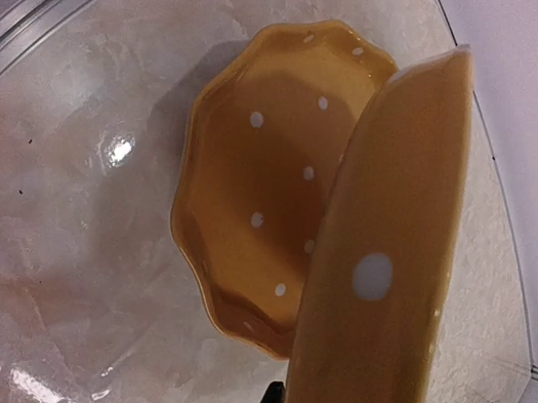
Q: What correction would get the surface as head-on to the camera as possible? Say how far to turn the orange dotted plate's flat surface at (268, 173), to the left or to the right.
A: Turn it left by 32 deg.
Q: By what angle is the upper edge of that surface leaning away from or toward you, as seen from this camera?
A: Toward by 4 deg.
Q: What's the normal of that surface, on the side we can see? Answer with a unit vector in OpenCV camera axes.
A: [0.53, 0.13, -0.84]
